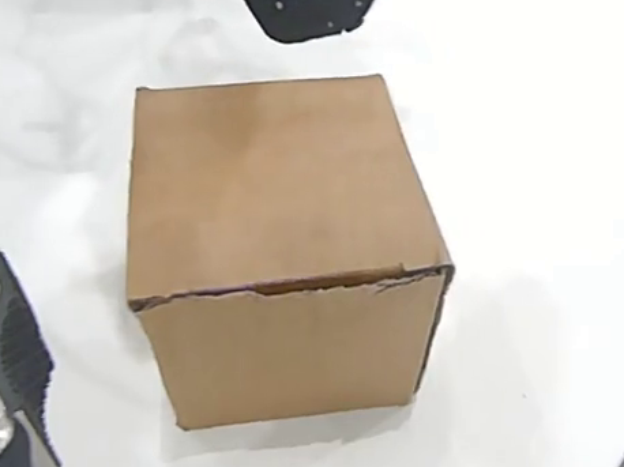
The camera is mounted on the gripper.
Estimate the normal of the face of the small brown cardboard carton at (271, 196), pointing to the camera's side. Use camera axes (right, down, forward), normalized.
x=-0.01, y=-0.58, z=-0.81
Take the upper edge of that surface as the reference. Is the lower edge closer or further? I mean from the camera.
closer
